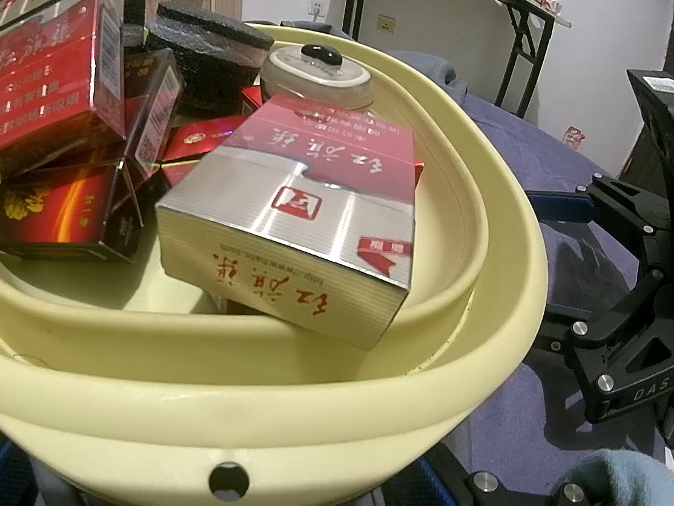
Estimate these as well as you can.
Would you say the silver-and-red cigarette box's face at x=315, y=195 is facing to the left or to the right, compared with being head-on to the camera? To the right.
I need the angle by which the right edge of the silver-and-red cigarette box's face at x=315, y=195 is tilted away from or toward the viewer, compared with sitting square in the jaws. Toward the viewer by 2 degrees.
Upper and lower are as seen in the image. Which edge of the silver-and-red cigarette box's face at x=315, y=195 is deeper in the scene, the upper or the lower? The upper edge.
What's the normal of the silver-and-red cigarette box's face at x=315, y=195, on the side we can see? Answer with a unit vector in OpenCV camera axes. [0.24, -0.69, -0.68]
